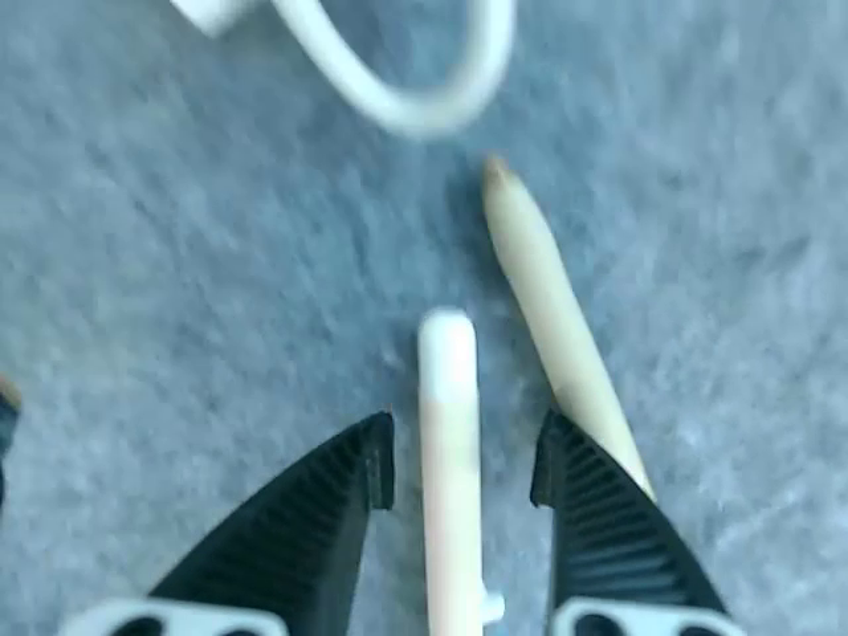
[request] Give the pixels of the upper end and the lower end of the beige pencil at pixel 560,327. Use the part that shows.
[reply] 486,159 and 640,506
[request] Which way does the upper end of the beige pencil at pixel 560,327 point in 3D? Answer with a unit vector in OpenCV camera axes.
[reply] x=-0.43, y=-0.89, z=-0.14
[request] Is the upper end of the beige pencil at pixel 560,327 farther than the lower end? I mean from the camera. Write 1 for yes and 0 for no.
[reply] 0
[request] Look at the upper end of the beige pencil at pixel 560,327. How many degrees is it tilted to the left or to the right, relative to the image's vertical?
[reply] to the left by 24°
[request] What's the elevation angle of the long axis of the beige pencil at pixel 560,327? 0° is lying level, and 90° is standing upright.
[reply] 4°
